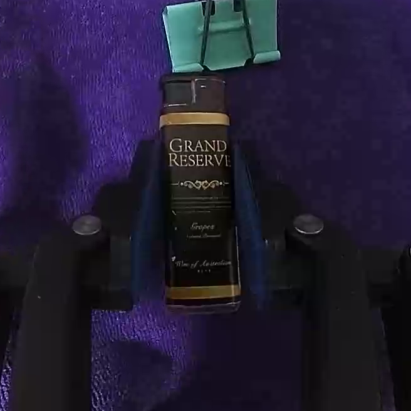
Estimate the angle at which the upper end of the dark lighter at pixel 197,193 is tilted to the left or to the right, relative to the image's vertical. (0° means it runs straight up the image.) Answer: left by 3 deg
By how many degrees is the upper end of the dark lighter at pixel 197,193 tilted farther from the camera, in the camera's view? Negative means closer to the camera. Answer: 7
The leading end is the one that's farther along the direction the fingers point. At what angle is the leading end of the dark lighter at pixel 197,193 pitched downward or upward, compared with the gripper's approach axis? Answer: up by 48 deg
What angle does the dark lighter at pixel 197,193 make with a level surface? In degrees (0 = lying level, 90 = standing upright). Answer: 2 deg
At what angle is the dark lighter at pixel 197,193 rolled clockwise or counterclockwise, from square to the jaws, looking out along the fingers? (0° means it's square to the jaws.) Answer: CCW by 4 deg
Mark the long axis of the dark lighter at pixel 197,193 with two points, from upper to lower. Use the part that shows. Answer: 190,73 and 203,312
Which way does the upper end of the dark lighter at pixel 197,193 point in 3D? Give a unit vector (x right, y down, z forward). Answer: [-0.06, -1.00, 0.07]
